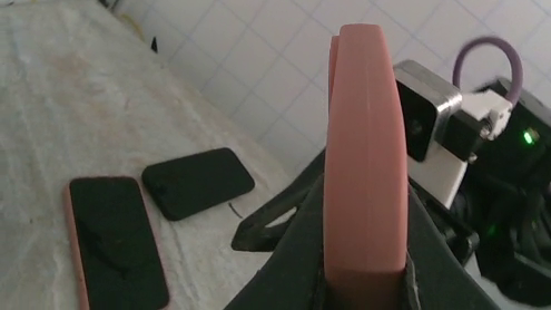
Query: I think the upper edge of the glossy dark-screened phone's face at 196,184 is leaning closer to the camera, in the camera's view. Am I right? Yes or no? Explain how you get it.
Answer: Normal (right, down, forward): (0.57, -0.62, -0.54)
Result: no
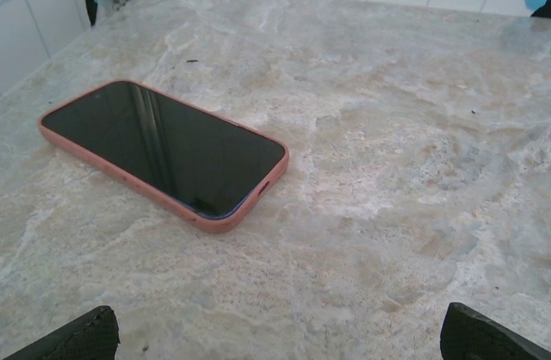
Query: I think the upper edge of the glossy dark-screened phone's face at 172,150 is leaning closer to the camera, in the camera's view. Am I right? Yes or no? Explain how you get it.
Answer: Normal (right, down, forward): (0.05, -0.72, -0.69)
Result: no
